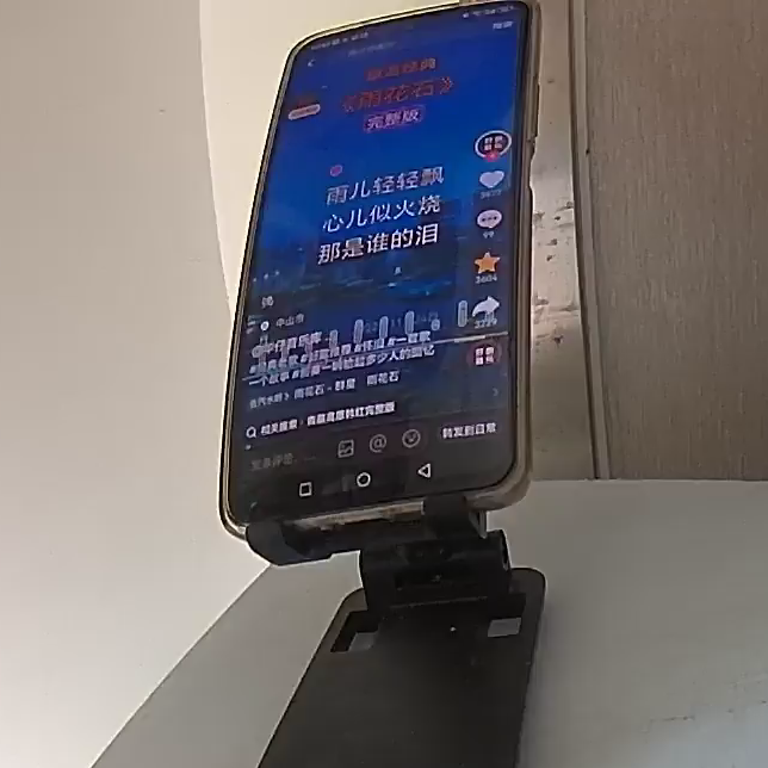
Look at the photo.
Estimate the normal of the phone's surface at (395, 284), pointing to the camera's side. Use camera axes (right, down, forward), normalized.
(-0.31, -0.38, -0.87)
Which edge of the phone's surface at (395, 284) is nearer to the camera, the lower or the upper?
The lower edge
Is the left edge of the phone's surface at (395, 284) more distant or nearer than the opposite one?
More distant
